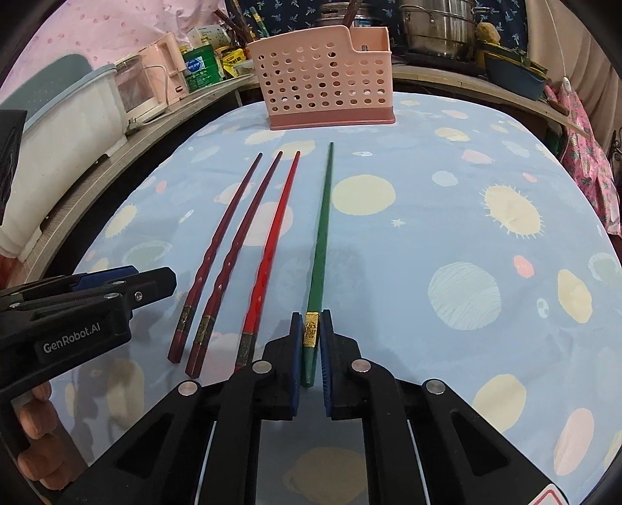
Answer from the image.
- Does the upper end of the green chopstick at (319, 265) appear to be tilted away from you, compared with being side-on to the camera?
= yes
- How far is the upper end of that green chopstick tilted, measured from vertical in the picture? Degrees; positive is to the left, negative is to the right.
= -6
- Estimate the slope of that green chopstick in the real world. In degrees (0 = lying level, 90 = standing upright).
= 1°
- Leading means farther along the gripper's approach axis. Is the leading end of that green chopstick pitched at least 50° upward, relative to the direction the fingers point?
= no
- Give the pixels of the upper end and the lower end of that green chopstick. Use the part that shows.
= (331, 142) and (305, 387)
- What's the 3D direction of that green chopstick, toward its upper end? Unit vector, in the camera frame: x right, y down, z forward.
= [0.11, -0.77, 0.63]
